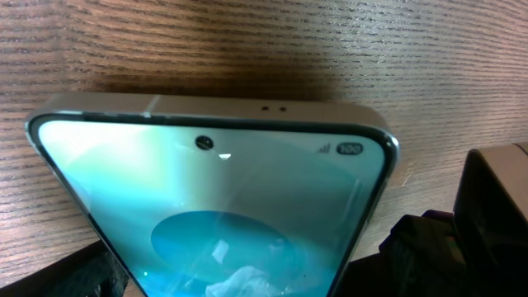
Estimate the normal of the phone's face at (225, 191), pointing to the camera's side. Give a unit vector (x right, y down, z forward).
x=-0.03, y=0.59, z=-0.81
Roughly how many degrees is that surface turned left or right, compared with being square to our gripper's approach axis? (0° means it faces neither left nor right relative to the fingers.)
Left by 1 deg
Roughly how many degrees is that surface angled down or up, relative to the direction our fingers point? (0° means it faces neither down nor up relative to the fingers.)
Down by 10 deg
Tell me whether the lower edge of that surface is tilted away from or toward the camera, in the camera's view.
Away
